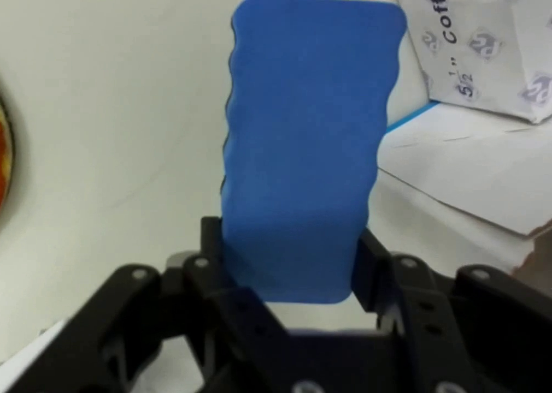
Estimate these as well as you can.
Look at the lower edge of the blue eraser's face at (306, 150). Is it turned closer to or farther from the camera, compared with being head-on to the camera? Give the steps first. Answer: Normal (right, down, forward): [0.14, 0.33, -0.93]
Result: Farther
